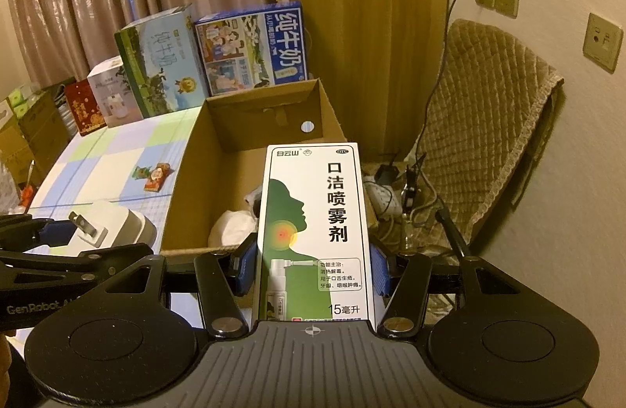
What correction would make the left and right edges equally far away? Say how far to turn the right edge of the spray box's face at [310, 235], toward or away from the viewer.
Turn it away from the viewer by 3 deg.
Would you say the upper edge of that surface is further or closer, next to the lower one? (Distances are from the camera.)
Further.
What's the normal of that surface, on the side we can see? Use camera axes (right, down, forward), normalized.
(-0.05, -0.51, -0.86)
